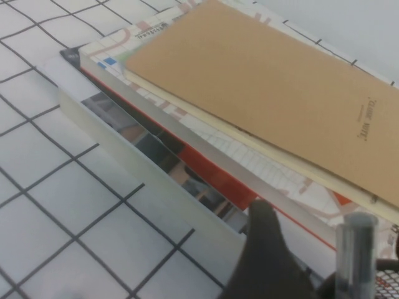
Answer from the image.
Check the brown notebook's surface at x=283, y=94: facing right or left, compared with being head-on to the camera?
Right
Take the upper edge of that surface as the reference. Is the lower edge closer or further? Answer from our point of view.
Closer
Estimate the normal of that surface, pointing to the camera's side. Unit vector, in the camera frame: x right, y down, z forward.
[0.22, -0.67, -0.71]
